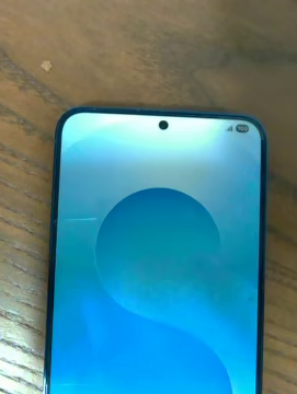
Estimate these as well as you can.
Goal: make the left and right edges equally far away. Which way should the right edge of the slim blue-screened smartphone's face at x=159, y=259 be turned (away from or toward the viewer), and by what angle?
turn it toward the viewer by 3°

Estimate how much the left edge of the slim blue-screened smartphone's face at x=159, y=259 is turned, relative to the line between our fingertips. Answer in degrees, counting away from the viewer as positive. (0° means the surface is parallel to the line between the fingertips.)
-3

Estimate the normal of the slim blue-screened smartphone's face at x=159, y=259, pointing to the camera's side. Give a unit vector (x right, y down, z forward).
[0.02, -0.06, -1.00]

